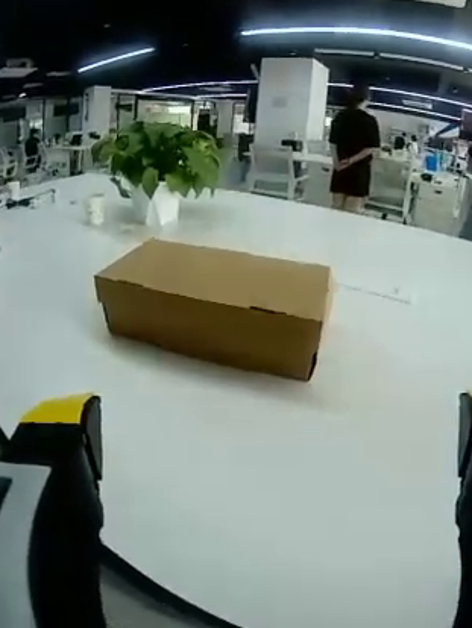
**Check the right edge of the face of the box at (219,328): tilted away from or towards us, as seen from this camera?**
towards

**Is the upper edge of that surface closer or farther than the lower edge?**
closer

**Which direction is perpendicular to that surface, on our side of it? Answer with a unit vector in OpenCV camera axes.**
(-0.31, 0.54, -0.78)

